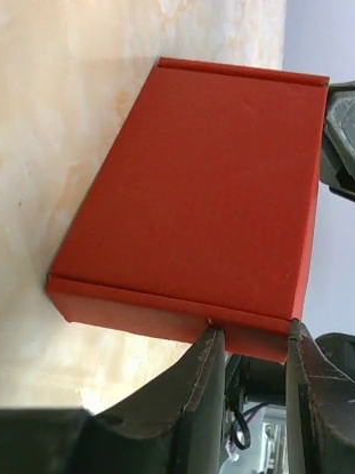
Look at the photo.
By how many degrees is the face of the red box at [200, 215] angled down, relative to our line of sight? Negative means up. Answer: -37
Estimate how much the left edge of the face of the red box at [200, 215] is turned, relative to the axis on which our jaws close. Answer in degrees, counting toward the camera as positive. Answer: 7
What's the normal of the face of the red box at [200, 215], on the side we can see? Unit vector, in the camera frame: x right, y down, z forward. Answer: (-0.03, -0.57, -0.82)
